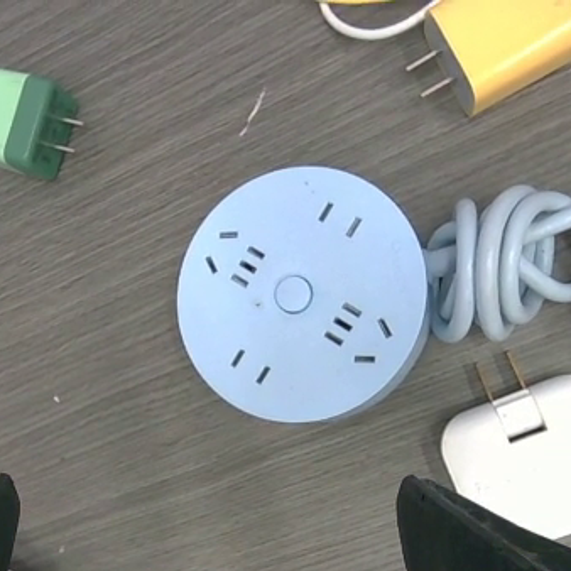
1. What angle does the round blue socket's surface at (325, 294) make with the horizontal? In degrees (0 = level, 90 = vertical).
5°
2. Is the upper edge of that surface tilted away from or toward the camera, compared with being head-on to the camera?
away
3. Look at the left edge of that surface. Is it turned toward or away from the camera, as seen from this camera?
away
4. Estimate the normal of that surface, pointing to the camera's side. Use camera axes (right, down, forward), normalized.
(-0.27, -0.17, -0.95)
